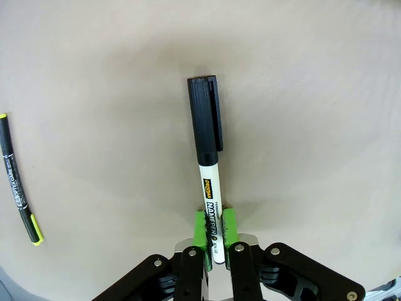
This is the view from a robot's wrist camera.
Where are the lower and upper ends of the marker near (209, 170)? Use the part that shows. (218, 263) and (200, 76)
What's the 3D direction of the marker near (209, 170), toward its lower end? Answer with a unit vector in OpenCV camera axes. [0.11, 0.93, 0.34]
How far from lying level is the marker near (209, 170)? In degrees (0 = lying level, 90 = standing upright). 0 degrees
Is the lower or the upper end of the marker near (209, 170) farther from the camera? Lower
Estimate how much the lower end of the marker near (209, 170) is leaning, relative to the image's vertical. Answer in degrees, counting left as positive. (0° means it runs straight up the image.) -6
